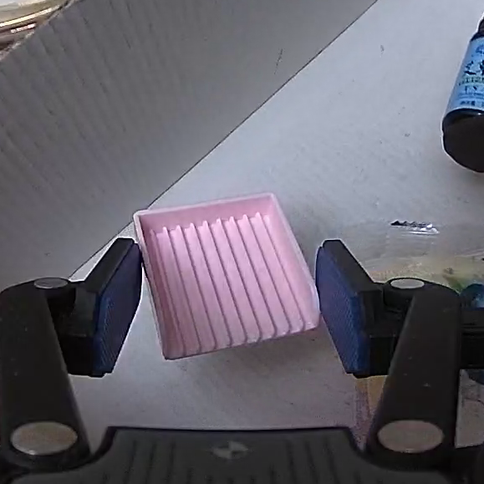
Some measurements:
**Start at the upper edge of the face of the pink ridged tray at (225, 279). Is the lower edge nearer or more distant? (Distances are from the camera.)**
nearer

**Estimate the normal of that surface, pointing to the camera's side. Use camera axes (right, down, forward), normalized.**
x=0.05, y=-0.49, z=-0.87

